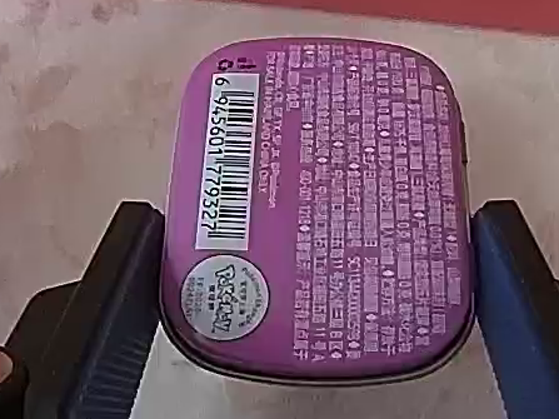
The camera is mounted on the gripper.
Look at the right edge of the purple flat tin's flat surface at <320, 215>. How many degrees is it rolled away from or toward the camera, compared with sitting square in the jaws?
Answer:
2° away.
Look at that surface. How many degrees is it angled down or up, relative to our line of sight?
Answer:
23° up.
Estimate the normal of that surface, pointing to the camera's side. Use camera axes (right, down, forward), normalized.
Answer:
[-0.01, -0.39, -0.92]
